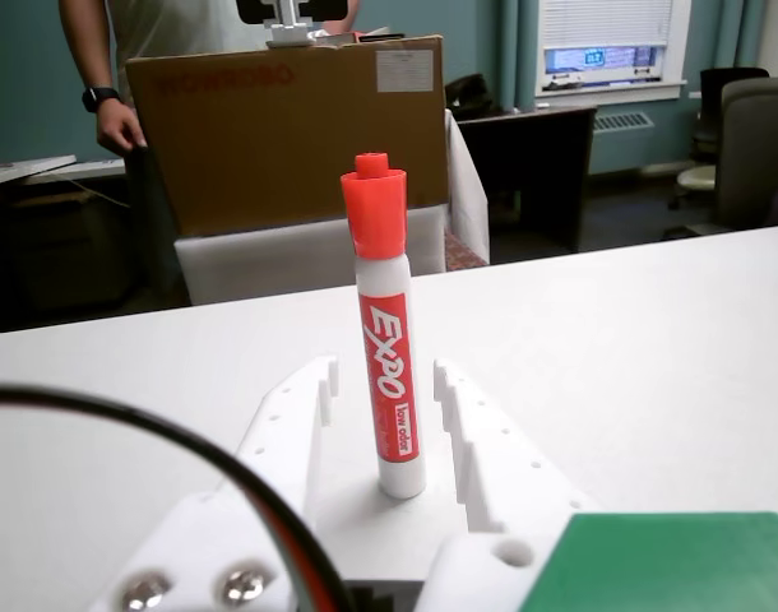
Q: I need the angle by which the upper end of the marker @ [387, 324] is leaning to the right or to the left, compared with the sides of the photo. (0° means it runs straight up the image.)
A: left by 6°
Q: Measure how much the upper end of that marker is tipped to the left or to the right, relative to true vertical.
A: right by 1°
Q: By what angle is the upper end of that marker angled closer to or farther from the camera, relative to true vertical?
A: closer by 1°
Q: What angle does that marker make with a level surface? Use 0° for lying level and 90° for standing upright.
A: 89°
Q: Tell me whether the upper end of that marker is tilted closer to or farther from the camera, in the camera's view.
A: closer
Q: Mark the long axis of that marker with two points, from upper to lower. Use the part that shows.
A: [368, 153] and [406, 498]
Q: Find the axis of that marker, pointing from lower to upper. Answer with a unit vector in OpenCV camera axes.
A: x=-0.09, y=-0.87, z=-0.48
